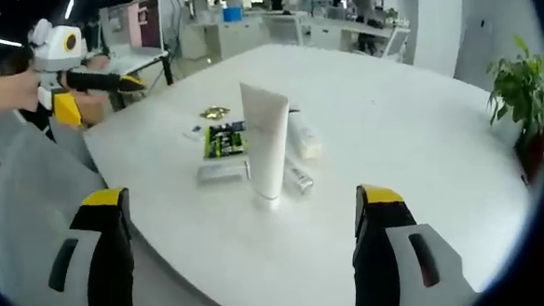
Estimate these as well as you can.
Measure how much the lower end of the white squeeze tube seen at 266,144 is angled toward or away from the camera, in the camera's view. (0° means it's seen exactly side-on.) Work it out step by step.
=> Ends: lower 269,208; upper 261,81
Axis, upper to lower (right, down, forward): [0.04, 0.79, 0.62]
Result: 40° away
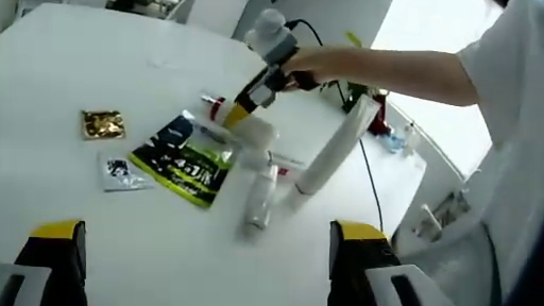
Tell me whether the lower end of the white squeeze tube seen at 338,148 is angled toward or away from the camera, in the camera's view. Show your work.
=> Ends: lower 300,193; upper 372,99
Axis, upper to lower (right, down, forward): [-0.51, 0.72, 0.47]
Result: away
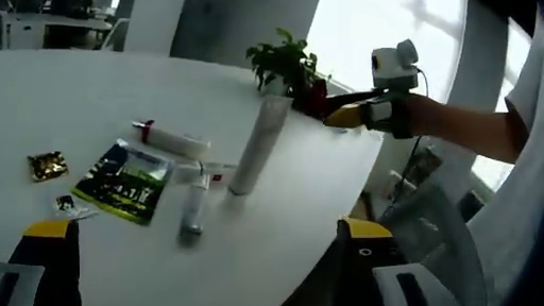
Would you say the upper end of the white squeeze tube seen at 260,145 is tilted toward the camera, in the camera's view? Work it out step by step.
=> Ends: upper 281,94; lower 236,195
Axis, lower to upper (right, down, forward): [0.40, -0.84, -0.37]
Result: yes
